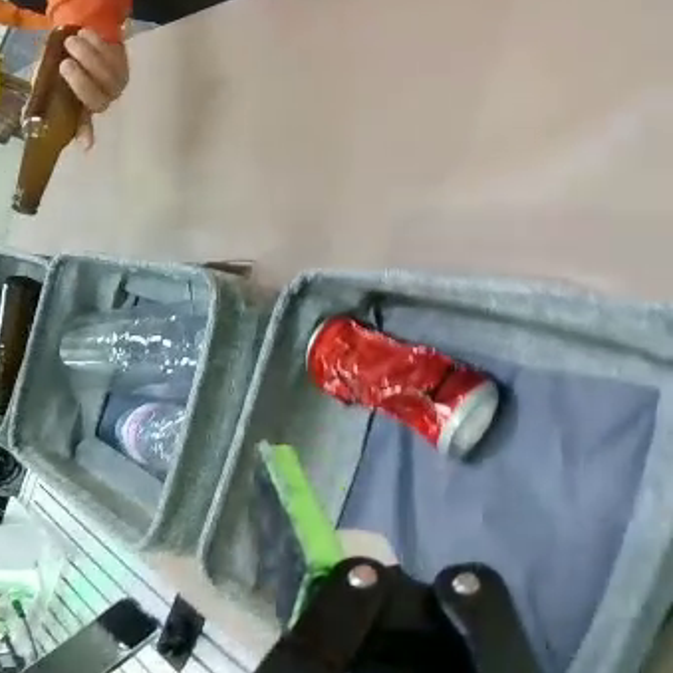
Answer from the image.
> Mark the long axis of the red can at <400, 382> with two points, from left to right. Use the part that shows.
<310, 342> and <490, 423>
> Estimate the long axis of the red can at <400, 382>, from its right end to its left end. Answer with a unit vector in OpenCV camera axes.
x=-0.73, y=-0.30, z=0.62
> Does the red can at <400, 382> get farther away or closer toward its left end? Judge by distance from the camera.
Farther away
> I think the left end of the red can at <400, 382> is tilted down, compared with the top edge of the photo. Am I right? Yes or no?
No
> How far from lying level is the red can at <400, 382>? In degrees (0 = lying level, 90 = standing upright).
6 deg
